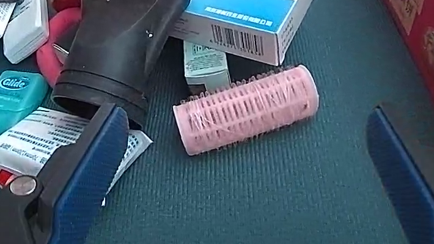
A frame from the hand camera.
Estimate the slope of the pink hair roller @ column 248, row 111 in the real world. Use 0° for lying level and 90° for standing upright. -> 0°.
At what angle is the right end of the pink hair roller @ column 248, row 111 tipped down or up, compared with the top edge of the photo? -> Up by 19°.
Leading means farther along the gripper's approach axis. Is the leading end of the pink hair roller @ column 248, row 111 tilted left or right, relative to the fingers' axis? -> Right.
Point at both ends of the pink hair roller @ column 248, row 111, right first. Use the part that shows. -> column 316, row 87 and column 179, row 133
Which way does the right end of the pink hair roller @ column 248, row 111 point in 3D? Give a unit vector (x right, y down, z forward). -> x=0.95, y=-0.31, z=0.05
